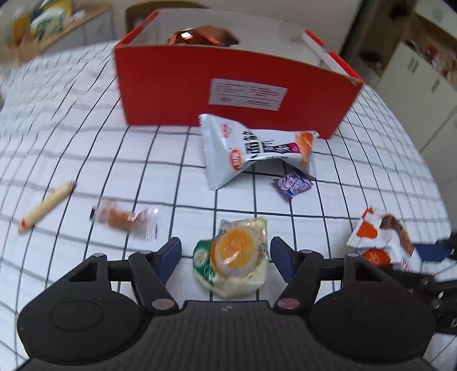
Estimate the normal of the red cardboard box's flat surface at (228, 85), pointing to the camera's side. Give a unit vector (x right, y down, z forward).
x=0.06, y=0.87, z=-0.48
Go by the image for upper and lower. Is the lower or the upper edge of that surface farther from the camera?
lower
